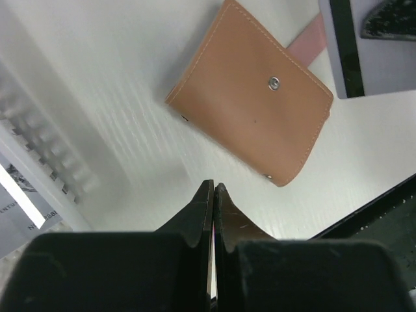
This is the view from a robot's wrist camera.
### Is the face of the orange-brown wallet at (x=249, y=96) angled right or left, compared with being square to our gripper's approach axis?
right

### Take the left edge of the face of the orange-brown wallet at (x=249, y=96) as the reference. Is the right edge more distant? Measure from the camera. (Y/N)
Y

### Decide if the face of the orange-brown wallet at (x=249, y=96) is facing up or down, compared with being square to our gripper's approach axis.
up

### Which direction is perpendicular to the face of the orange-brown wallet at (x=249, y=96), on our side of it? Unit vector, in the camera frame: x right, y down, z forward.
[0.34, 0.16, -0.93]

